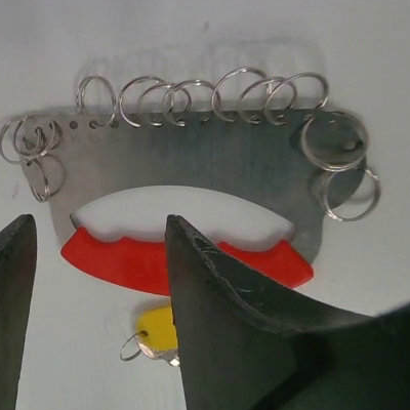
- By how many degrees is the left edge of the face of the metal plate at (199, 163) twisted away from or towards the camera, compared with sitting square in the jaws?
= Away from the camera by 20 degrees
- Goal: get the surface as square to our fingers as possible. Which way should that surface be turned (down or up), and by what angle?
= Turn it down by 32 degrees
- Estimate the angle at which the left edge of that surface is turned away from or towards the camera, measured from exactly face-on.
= Away from the camera by 8 degrees
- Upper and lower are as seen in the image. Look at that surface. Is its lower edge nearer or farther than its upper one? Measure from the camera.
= Farther
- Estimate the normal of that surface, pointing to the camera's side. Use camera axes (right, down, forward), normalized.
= [-0.13, 0.37, -0.92]
